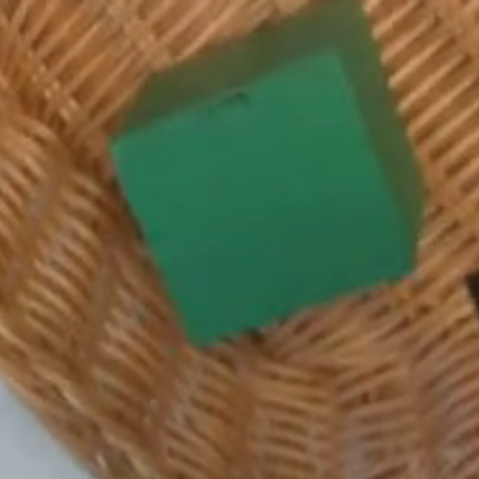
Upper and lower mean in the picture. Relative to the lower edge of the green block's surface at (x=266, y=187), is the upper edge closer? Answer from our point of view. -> Yes
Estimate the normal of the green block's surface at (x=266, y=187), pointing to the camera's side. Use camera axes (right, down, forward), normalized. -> [-0.13, 0.36, -0.92]
